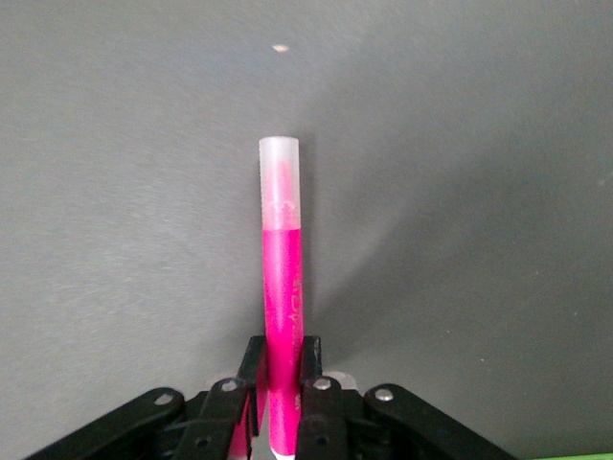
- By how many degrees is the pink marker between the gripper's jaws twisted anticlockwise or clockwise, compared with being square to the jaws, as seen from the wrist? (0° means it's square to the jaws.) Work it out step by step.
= Ends: upper (282, 137); lower (283, 459)
Axis, lower to upper (right, down, forward): (0.00, -1.00, -0.05)
Fingers: (0.01, -0.08, 1.00)
Result: clockwise by 1 degree
